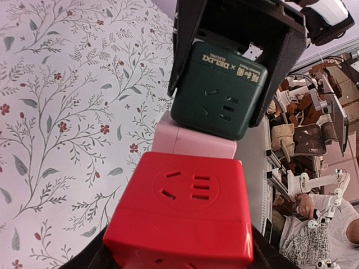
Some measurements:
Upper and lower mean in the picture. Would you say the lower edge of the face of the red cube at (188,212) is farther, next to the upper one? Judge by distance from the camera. nope
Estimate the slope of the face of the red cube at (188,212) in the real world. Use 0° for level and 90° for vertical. 54°
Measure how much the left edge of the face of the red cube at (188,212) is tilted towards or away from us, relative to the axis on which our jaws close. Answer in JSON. {"direction": "none", "degrees": 0}
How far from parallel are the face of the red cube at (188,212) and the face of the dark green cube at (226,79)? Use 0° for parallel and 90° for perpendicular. 80°
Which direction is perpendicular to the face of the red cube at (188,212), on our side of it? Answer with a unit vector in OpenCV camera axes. x=0.01, y=-0.86, z=-0.52
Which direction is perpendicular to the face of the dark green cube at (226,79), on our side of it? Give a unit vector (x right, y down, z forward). x=-0.05, y=0.36, z=-0.93
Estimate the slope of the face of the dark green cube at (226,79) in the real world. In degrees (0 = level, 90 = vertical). 61°
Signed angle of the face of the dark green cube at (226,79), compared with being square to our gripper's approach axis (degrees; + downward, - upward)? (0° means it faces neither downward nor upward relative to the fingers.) -4
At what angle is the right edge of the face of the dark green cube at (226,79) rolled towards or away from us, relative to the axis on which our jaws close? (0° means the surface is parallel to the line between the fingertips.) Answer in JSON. {"direction": "towards", "degrees": 3}
